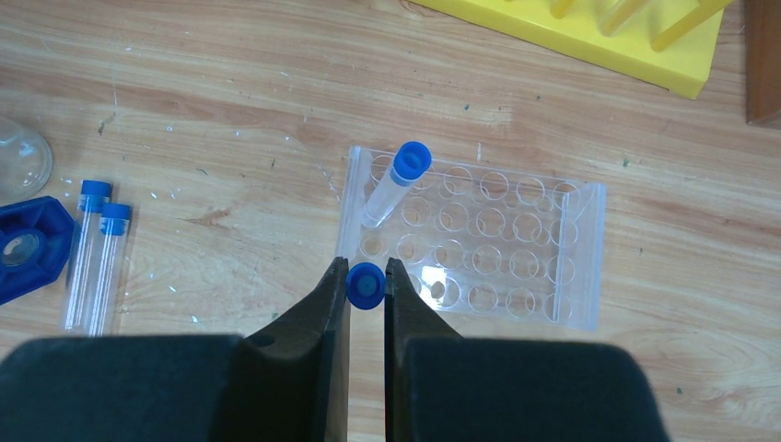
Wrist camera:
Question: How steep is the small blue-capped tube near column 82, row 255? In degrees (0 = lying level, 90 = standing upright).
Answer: 7°.

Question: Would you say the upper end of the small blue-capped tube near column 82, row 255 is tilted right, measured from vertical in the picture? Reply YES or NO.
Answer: YES

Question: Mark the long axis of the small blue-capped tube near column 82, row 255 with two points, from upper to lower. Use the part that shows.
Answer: column 95, row 180 and column 69, row 334

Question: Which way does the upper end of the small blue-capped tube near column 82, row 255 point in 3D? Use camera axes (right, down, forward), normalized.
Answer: (0.15, -0.99, 0.01)

